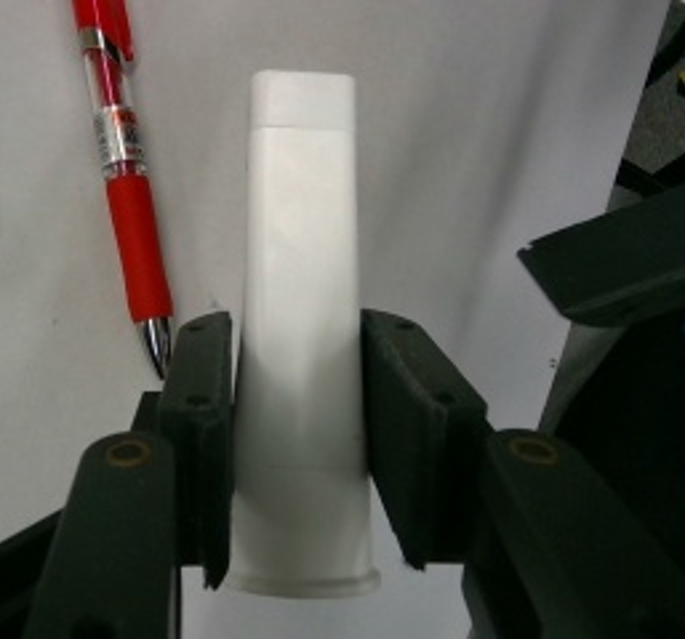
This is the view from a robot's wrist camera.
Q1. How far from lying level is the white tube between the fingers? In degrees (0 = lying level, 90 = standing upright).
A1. 3°.

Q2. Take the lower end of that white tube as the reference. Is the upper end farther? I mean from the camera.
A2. Yes.

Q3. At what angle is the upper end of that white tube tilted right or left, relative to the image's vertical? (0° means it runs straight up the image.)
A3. 0°.

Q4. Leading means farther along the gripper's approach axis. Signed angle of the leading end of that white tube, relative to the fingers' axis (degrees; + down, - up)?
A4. -62

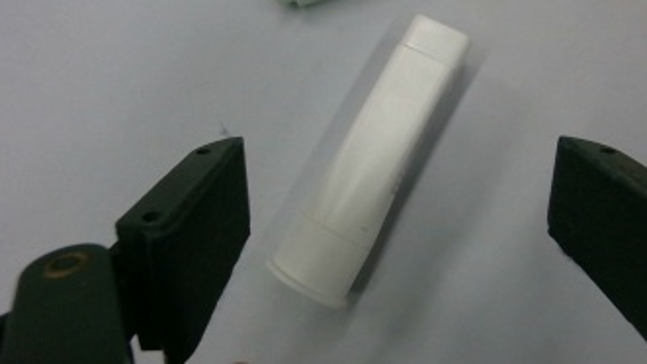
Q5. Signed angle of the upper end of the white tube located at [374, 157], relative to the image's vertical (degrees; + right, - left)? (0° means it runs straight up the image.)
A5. 27

